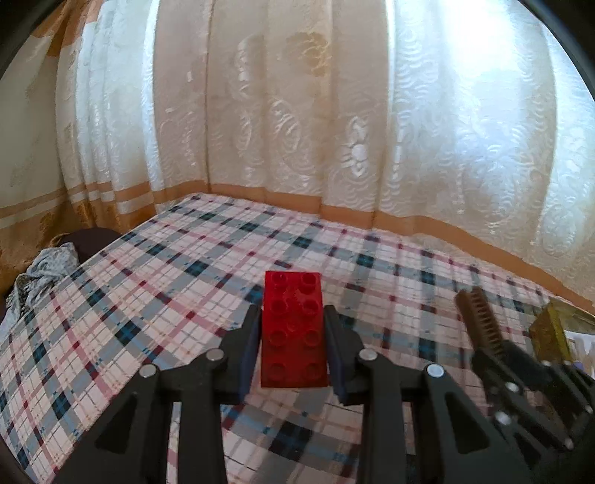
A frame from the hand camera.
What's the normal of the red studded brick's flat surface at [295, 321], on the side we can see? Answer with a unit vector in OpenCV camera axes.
(0.08, -0.63, -0.77)

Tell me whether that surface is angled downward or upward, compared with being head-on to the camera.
up

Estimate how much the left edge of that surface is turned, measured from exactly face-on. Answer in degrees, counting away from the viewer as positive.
-4

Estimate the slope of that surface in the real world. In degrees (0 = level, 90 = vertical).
18°

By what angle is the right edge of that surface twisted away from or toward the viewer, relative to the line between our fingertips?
2° away

